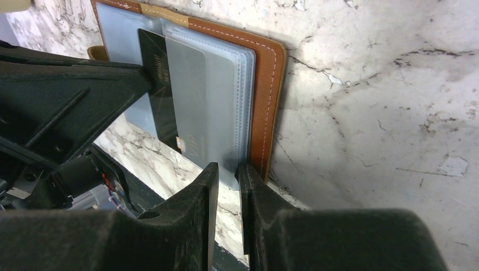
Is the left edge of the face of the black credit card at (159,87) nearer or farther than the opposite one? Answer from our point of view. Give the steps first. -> Normal (right, down, forward): x=-0.61, y=0.43, z=-0.67
Result: farther
